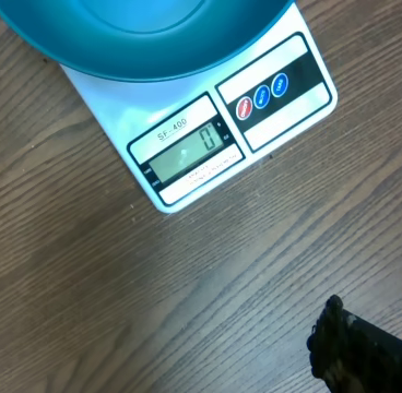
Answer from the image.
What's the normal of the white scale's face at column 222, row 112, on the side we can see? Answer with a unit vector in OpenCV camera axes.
[0.20, 0.26, -0.94]

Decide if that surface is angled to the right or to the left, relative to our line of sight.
To the right

